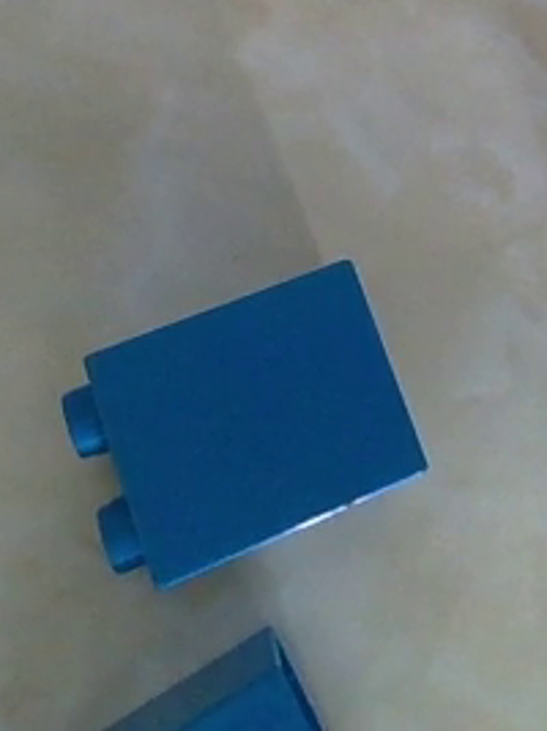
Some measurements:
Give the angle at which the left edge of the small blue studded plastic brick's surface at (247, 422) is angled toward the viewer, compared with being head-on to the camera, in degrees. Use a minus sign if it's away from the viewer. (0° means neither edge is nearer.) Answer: 0
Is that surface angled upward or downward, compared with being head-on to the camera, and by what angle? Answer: 1 degree up.
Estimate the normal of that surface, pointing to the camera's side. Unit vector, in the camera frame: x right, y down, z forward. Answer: x=0.03, y=-0.07, z=-1.00
